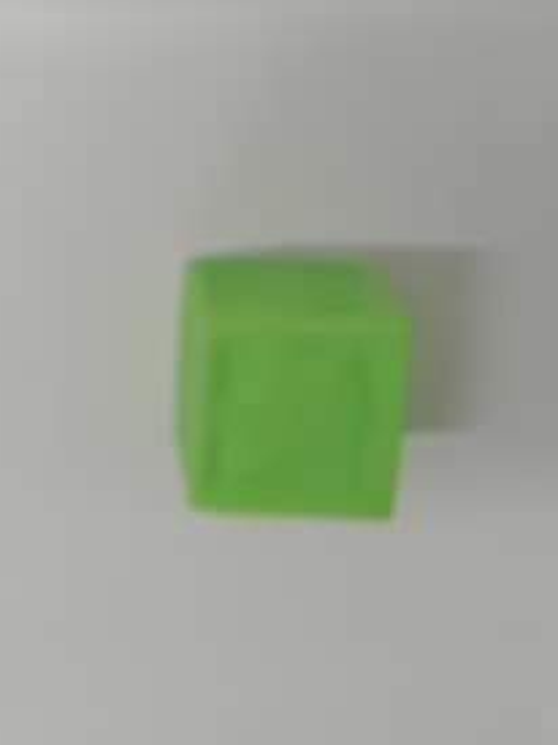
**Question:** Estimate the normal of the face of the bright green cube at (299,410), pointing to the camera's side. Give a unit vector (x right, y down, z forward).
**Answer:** [0.13, 0.44, -0.89]

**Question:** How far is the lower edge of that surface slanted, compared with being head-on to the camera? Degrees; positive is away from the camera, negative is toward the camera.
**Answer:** 28

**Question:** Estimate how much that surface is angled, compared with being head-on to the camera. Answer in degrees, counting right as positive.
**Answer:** 9

